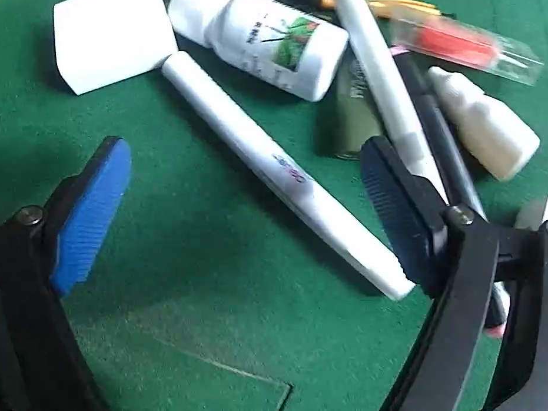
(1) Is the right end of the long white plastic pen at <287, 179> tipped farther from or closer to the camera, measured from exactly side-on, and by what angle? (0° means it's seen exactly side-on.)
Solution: 7° closer to the camera.
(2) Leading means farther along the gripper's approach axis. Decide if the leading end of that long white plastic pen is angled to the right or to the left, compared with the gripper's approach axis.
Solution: To the left.
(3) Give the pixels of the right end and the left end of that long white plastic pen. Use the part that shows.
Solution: <410, 292> and <169, 56>
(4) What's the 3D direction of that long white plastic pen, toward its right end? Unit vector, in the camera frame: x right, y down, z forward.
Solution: (0.69, 0.72, -0.06)
